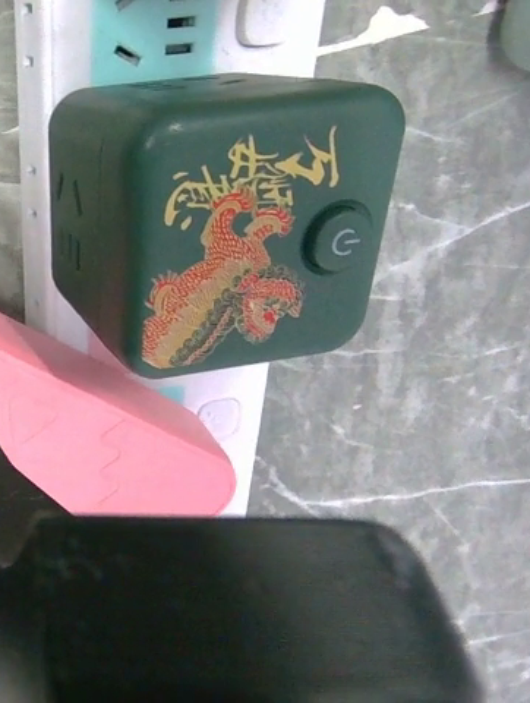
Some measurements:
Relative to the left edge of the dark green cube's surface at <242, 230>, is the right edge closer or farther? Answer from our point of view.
farther

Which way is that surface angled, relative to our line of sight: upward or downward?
downward

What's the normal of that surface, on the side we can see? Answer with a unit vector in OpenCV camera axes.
[0.49, 0.36, -0.80]

